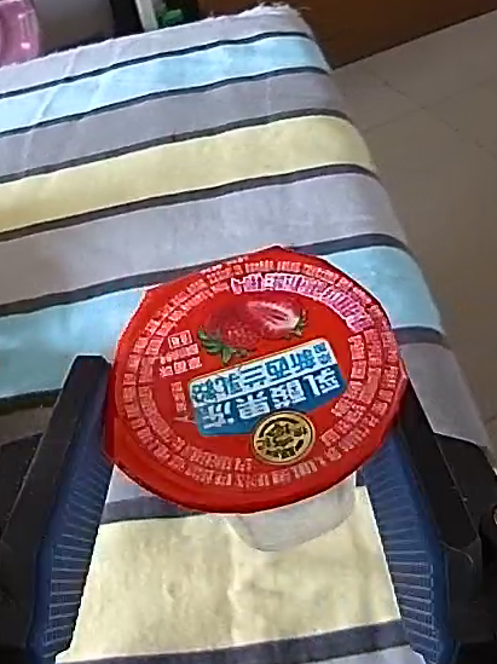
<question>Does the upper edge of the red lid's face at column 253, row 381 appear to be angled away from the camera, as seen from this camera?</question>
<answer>Yes</answer>
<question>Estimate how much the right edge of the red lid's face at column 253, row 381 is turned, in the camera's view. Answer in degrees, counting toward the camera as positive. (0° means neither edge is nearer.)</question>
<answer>8</answer>
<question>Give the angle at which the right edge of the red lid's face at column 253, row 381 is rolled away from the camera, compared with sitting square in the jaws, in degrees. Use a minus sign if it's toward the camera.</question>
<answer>-8</answer>
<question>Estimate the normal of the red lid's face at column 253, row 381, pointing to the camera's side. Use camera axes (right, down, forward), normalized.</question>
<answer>x=-0.12, y=-0.58, z=-0.81</answer>
